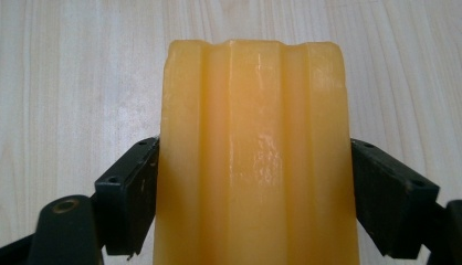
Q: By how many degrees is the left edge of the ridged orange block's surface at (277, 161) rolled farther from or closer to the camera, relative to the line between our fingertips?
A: closer to the camera by 4°
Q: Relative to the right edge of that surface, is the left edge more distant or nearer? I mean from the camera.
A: nearer
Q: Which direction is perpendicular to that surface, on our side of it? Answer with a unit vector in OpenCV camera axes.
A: (0.09, -0.15, -0.98)
